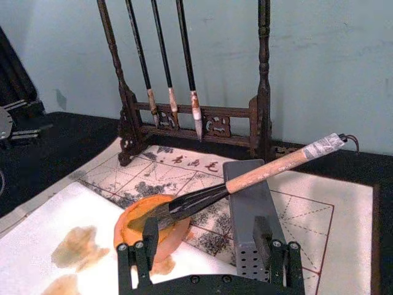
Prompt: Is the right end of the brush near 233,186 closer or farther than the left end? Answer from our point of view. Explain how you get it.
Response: Ends: right 345,137; left 129,231
Axis, left to right (right, down, forward): (0.82, -0.44, -0.36)
Result: closer

